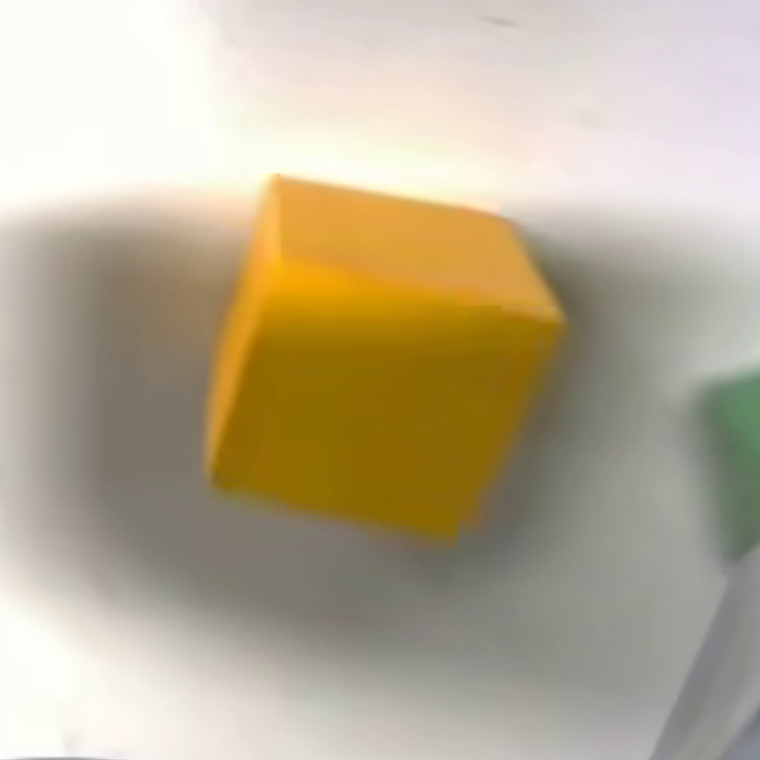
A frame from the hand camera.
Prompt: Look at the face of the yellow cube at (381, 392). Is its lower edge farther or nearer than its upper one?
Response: farther

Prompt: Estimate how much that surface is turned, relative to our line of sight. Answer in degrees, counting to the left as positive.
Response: -6

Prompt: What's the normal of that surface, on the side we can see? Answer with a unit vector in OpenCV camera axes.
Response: (0.10, 0.51, -0.86)

